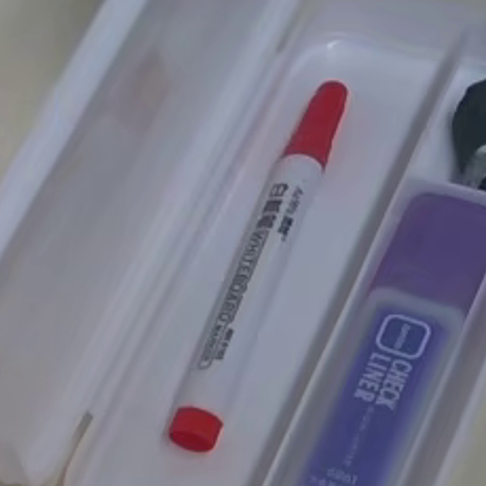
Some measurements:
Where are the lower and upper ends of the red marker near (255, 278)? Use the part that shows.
(186, 449) and (334, 82)
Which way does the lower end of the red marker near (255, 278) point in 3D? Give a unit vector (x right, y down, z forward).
[-0.28, 0.76, -0.59]
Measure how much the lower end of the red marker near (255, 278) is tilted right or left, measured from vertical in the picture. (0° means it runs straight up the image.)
left by 22°
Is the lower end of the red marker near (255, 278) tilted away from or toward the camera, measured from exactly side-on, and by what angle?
toward the camera by 36°
